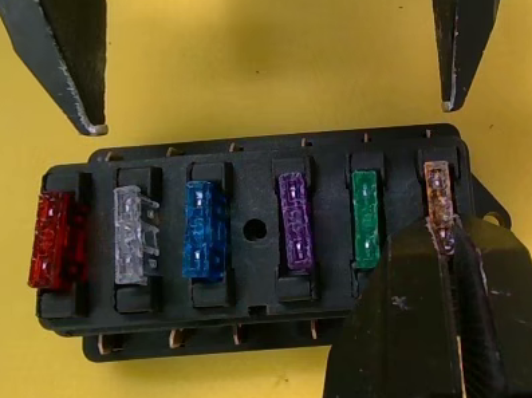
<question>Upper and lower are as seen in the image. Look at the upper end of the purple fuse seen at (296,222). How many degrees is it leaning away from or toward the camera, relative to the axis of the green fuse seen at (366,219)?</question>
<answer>6 degrees away from the camera</answer>
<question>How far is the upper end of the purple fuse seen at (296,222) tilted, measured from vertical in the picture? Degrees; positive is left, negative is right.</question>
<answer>7</answer>
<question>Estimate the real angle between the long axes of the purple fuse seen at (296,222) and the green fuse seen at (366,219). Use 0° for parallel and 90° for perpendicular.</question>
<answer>9 degrees</answer>
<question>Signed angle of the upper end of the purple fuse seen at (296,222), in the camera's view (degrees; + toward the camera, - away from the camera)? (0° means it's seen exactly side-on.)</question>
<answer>-11</answer>
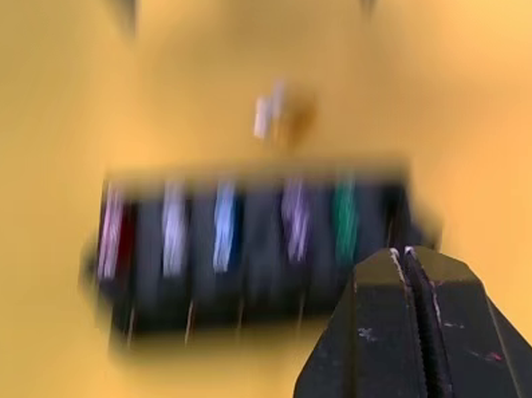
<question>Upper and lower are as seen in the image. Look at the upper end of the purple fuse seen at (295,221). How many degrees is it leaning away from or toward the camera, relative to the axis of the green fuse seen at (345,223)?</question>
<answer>0 degrees</answer>
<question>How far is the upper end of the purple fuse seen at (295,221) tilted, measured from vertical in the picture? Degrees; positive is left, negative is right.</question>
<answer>3</answer>
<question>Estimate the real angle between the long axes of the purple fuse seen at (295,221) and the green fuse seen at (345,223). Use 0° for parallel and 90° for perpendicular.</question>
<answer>3 degrees</answer>
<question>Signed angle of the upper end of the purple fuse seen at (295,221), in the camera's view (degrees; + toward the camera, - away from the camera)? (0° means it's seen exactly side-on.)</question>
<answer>-22</answer>
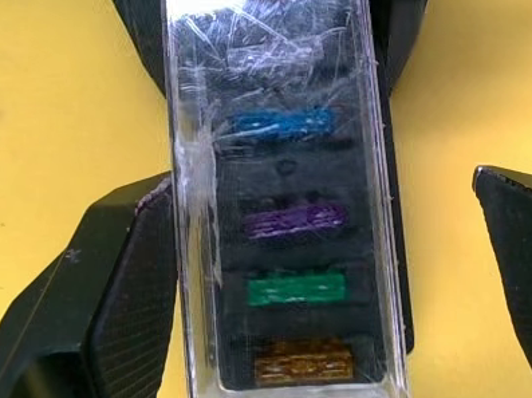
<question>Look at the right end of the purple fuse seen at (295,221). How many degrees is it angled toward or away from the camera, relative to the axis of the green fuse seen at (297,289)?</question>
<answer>3 degrees away from the camera</answer>
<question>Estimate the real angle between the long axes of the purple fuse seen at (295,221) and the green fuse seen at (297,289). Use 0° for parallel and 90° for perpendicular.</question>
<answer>5 degrees</answer>
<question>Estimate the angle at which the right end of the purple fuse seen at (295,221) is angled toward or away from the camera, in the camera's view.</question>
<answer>2 degrees toward the camera</answer>
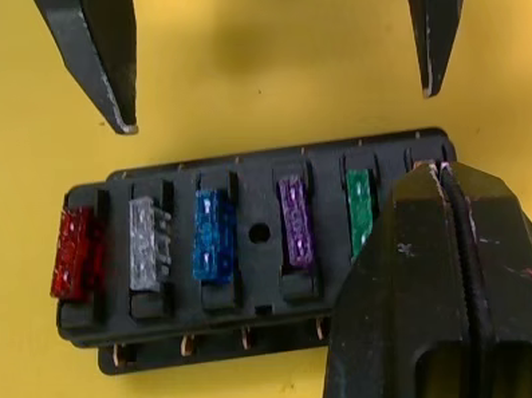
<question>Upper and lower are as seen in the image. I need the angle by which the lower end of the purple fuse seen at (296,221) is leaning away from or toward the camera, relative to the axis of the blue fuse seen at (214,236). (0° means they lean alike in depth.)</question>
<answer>2 degrees away from the camera</answer>
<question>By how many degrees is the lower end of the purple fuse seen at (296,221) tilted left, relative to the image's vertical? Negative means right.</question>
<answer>-9</answer>
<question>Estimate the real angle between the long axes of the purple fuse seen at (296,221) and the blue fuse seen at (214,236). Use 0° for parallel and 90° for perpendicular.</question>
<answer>9 degrees</answer>
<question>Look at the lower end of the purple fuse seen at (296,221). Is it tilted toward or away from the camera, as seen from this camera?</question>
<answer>Toward the camera</answer>
